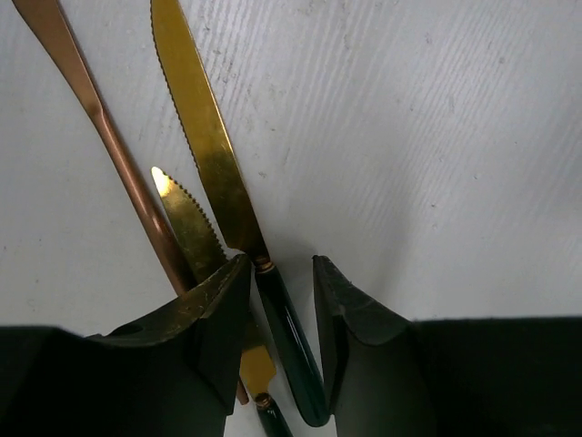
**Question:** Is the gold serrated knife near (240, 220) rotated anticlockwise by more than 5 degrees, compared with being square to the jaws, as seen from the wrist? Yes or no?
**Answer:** yes

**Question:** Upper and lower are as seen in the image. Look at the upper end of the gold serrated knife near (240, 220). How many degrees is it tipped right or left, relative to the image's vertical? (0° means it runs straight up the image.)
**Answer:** 22 degrees left

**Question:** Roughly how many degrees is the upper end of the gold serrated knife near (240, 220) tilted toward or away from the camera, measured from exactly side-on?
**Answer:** 15 degrees toward

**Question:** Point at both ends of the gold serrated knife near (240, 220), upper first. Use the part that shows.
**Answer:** (152, 0) and (324, 424)

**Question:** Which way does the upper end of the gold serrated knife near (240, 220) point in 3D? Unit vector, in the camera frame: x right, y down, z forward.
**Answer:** (-0.34, -0.91, -0.23)

